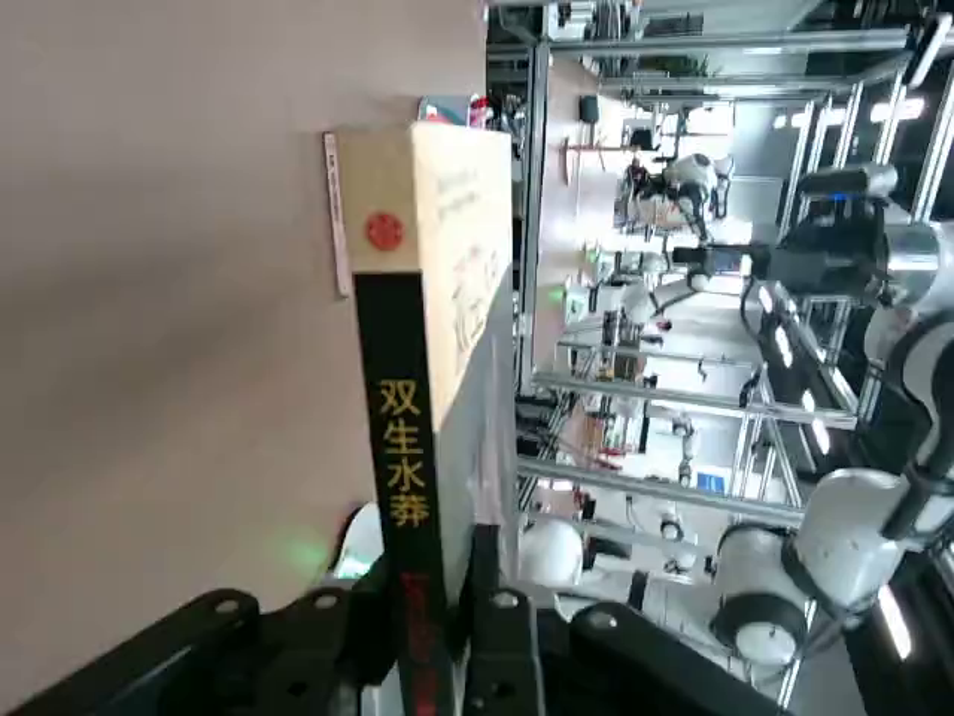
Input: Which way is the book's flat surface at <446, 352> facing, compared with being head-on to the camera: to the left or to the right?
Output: To the right.
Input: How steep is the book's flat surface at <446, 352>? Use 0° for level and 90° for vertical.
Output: 9°.
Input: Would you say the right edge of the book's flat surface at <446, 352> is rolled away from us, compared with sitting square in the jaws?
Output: Yes.
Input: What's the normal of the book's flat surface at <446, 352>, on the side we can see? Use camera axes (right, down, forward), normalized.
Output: [0.98, 0.03, -0.18]
